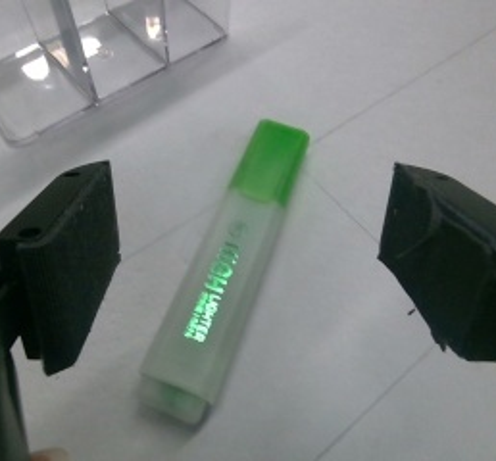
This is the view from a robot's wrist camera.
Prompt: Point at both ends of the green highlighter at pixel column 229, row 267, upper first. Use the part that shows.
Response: column 288, row 125 and column 167, row 416

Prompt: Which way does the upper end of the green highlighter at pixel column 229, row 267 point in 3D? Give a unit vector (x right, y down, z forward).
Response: (0.33, -0.81, 0.47)

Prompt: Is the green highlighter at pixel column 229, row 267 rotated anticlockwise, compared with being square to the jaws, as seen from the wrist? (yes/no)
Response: No

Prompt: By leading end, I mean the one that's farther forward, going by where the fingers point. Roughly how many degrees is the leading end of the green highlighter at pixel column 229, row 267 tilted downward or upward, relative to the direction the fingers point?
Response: Up by 43°

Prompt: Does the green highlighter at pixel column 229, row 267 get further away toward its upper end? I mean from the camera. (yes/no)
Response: Yes

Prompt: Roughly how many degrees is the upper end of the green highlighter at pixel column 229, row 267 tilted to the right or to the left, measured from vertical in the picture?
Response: Right by 23°

